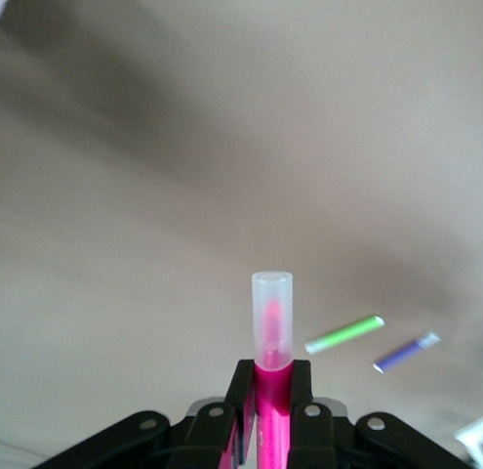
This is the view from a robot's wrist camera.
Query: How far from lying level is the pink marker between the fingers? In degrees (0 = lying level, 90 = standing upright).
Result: 39 deg.
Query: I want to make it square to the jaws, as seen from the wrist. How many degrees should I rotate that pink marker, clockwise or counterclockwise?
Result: Turn it counterclockwise by 1 deg.
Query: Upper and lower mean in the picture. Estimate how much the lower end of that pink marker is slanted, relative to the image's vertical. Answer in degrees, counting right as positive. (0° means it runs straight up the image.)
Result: 0
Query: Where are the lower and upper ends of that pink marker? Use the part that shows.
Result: column 272, row 468 and column 272, row 272
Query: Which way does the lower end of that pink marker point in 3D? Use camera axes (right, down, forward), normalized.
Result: x=0.01, y=1.00, z=0.06
